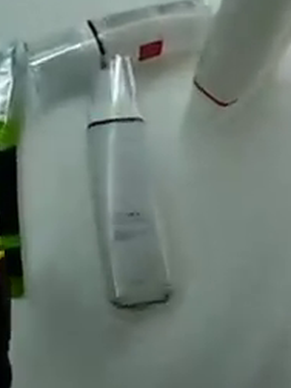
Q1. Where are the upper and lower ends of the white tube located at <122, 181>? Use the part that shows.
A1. <109, 56> and <141, 305>

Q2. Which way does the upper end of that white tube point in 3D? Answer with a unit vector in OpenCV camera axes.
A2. (-0.15, -0.95, 0.27)

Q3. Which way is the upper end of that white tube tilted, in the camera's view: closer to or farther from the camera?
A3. Farther from the camera.

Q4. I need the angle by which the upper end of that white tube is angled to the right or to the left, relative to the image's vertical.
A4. To the left by 7°.

